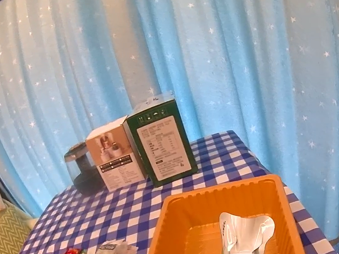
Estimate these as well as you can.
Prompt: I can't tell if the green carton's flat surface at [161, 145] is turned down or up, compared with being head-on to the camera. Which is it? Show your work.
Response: Normal (right, down, forward): x=0.01, y=0.23, z=-0.97
Result: down

